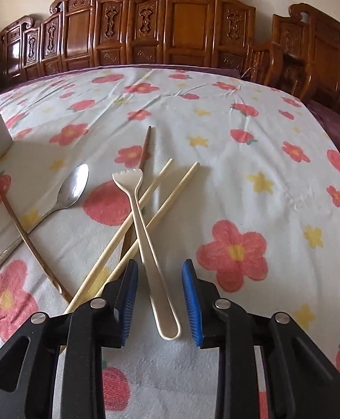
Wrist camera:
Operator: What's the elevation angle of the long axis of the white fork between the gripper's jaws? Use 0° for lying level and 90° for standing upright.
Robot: 2°
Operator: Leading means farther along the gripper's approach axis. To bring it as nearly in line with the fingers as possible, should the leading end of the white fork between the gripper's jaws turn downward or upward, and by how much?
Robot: turn it 43° down
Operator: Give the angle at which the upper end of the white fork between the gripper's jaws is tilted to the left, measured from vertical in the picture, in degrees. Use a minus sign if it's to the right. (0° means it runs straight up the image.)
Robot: 15
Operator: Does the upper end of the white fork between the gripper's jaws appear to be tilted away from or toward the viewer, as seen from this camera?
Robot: away
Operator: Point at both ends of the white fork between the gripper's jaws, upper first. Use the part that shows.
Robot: (126,170) and (172,339)
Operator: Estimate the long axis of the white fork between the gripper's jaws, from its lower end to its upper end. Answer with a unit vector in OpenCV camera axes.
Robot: [-0.30, -0.80, 0.53]
